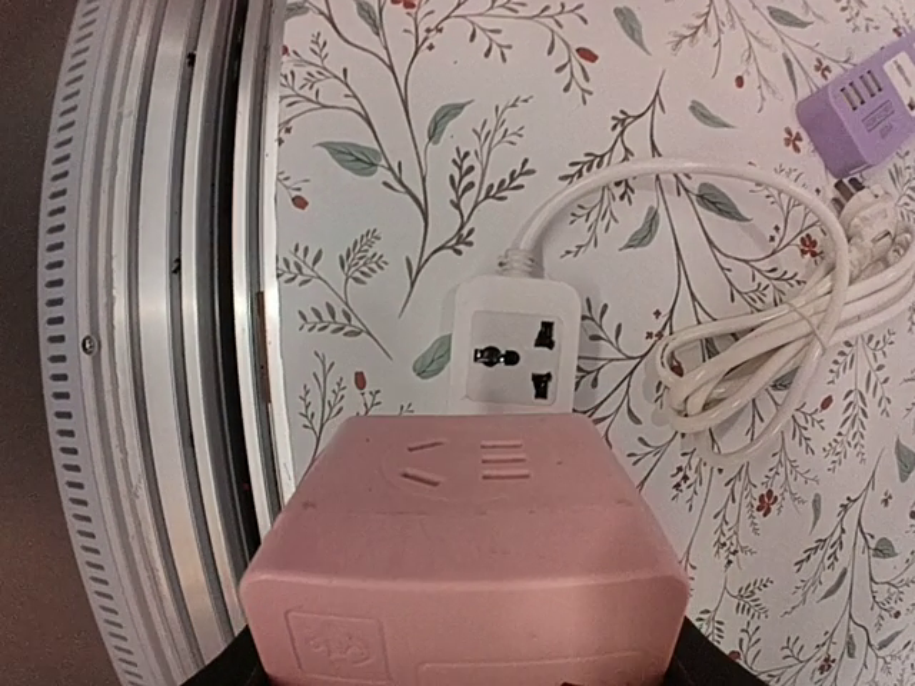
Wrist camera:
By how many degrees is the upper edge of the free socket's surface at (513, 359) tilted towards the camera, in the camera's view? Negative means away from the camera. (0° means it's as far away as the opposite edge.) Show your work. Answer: Normal (right, down, forward): [-0.03, 0.05, -1.00]
Result: 5
